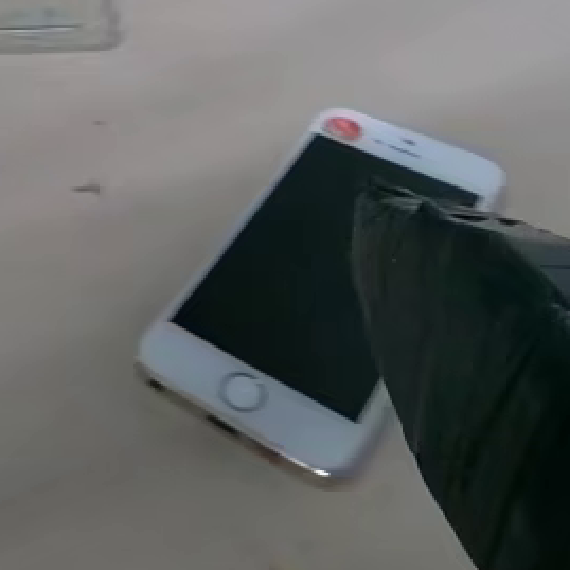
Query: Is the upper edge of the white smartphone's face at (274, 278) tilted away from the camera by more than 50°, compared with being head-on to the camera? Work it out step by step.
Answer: Normal (right, down, forward): x=0.13, y=-0.61, z=-0.78
Result: no
